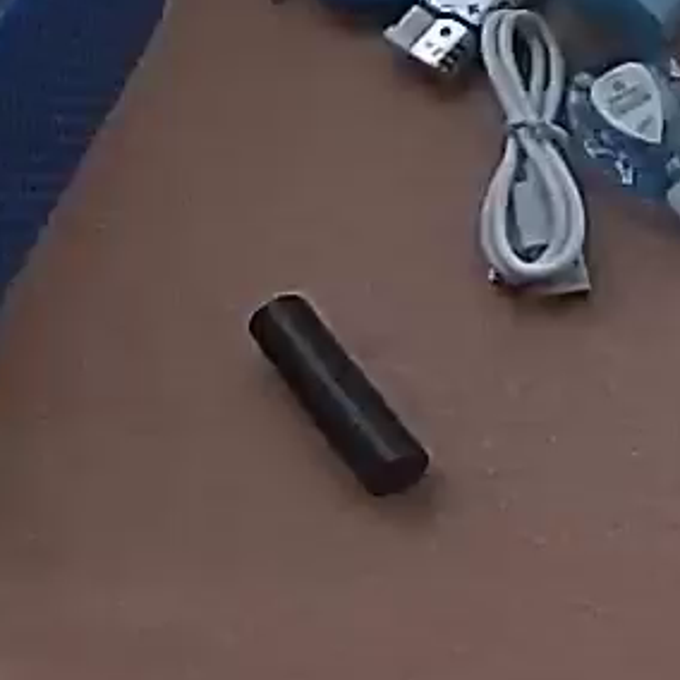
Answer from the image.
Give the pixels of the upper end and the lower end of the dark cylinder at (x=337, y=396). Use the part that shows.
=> (x=267, y=300) and (x=410, y=490)
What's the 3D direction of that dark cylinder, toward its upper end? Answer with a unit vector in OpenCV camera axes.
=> (-0.51, -0.75, 0.42)
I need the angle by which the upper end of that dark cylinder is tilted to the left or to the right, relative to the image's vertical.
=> To the left by 37°.
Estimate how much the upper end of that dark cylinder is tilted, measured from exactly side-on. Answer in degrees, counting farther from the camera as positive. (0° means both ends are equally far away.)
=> 23
